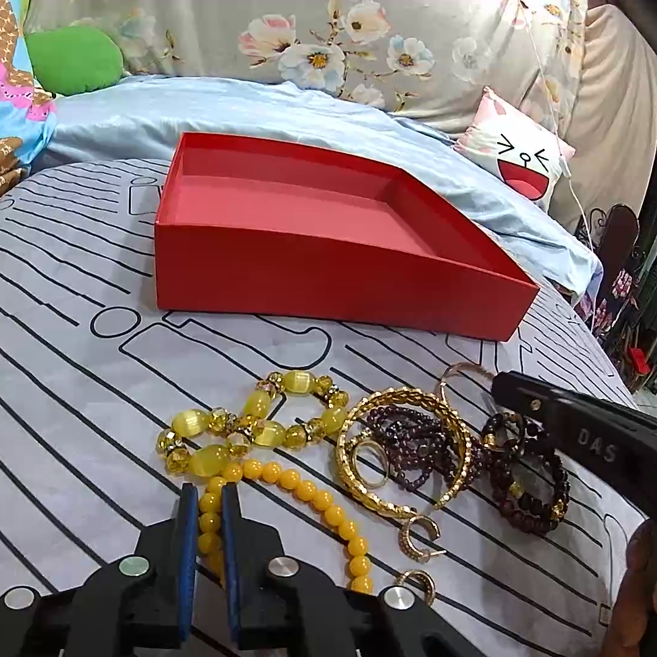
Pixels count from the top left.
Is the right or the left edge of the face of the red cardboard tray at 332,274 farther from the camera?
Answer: right
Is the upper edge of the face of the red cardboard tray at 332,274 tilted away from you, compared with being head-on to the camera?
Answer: no
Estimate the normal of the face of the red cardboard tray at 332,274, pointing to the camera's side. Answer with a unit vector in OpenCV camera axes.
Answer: (0.22, 0.68, -0.70)
